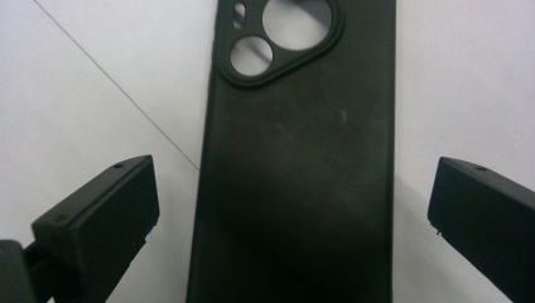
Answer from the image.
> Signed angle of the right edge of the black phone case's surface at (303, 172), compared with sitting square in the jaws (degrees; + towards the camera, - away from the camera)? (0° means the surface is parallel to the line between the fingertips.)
3
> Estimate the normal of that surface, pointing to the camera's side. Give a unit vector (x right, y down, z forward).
(-0.04, -0.10, -0.99)
